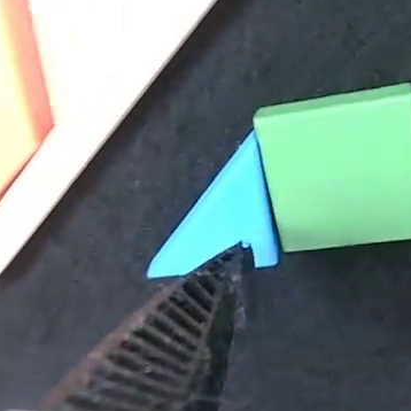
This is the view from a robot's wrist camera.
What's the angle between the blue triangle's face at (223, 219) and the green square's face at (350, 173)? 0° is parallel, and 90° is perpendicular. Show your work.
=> Normal (right, down, forward): [-0.27, 0.47, -0.84]
Other normal: [-0.21, 0.49, -0.85]
Result: 4°
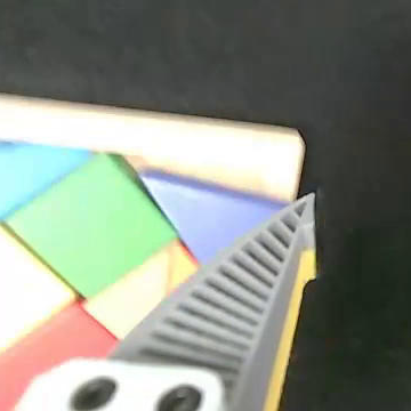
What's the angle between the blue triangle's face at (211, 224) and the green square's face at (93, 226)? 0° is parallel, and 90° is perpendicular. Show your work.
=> Normal (right, down, forward): [-0.09, 0.30, -0.95]
Other normal: [-0.03, 0.37, -0.93]
Result: 5°
